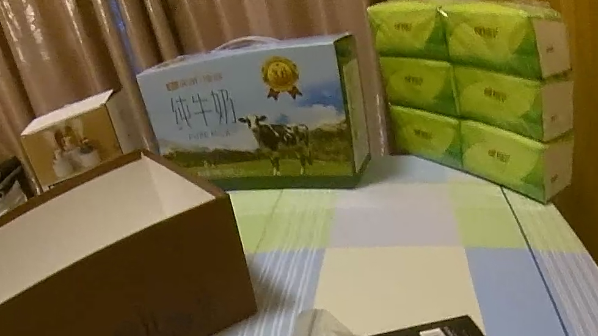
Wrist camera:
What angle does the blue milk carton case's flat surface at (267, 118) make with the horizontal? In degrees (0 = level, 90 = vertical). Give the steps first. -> Normal (right, down, forward): [-0.28, 0.37, -0.89]
Up: [-0.15, -0.93, -0.34]
Result: 90 deg.
